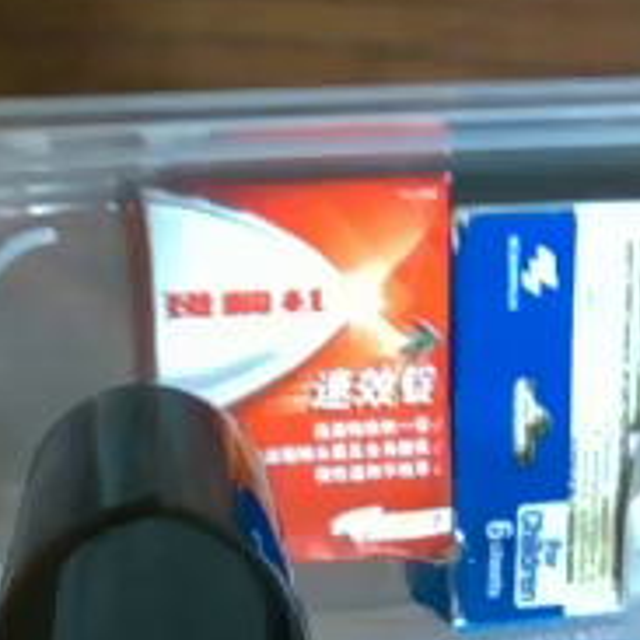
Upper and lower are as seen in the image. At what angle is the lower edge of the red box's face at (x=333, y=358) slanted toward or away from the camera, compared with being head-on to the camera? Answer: Away by 2°
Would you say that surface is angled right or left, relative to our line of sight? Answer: Right
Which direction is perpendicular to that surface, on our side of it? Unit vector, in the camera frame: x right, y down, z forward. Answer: (0.28, 0.00, -0.96)
